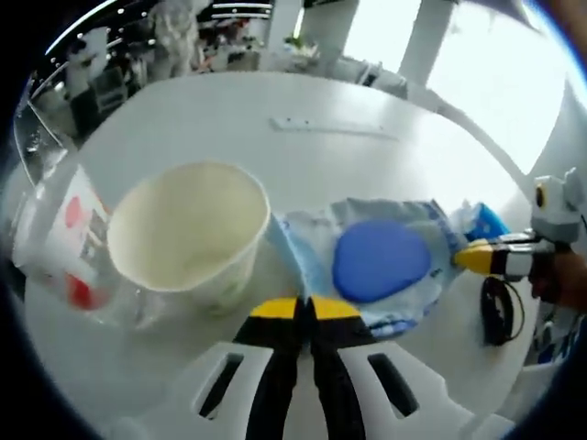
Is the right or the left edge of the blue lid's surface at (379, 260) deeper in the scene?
the right edge
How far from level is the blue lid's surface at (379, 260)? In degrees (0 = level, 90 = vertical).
2°
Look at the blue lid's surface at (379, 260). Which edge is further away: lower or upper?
the upper edge
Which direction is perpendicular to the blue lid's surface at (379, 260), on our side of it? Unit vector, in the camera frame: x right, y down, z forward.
[0.13, -0.58, -0.80]
